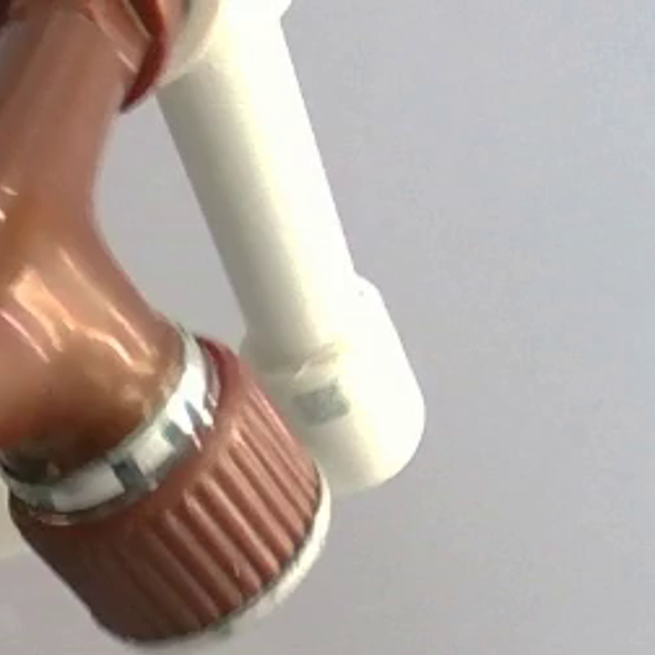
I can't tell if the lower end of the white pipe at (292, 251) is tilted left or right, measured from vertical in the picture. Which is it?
right
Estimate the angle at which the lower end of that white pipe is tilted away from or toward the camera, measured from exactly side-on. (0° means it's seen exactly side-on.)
away from the camera by 36 deg
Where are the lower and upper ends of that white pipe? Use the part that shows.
(381, 481) and (194, 2)
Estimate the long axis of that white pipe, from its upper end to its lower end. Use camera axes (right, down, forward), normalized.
[0.30, 0.73, 0.62]
